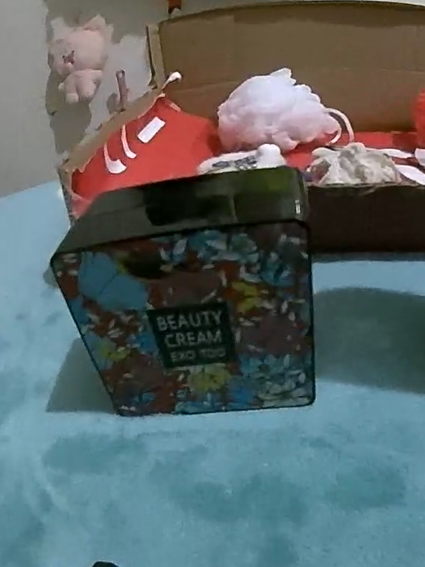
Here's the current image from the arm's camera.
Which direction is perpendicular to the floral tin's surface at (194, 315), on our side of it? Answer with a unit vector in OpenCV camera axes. x=-0.10, y=0.54, z=-0.83
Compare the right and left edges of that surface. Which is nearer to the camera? right
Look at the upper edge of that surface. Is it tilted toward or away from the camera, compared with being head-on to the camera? toward
